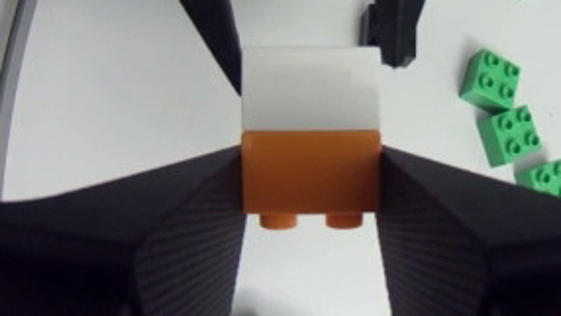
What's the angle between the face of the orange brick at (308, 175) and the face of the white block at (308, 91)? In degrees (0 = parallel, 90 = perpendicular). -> 1°
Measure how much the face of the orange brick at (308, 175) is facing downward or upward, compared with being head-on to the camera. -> Down by 10°
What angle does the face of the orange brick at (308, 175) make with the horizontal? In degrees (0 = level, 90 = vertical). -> 17°
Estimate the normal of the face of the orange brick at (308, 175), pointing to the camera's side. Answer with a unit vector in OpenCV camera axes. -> [-0.05, 0.13, -0.99]
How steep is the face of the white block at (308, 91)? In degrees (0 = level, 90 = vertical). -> 16°
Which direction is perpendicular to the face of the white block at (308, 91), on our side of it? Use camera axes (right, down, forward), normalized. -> [-0.04, 0.11, -0.99]
